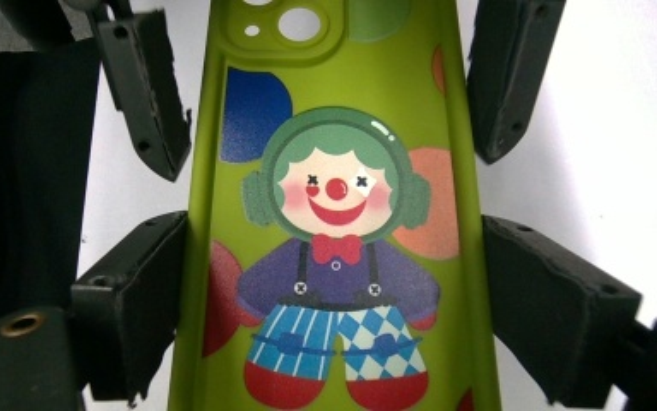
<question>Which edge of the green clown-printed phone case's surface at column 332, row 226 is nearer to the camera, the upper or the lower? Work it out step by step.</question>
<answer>Normal (right, down, forward): x=0.07, y=-0.23, z=-0.97
Result: Lower</answer>
